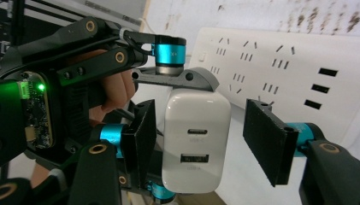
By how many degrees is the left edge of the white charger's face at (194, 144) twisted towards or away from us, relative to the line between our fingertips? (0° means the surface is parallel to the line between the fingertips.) Away by 3°.
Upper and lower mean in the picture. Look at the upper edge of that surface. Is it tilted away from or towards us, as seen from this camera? Towards.
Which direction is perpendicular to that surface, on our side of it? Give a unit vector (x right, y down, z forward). [-0.06, 0.24, -0.97]
